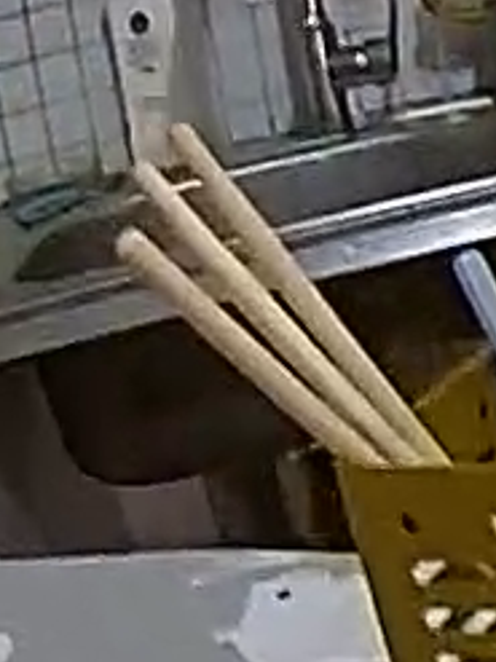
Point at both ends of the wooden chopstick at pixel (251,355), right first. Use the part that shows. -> (385,475) and (121,232)
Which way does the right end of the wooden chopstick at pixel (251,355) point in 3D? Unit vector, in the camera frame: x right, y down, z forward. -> [0.72, 0.63, 0.30]
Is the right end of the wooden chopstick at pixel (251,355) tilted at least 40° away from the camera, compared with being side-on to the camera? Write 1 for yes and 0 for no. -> 0
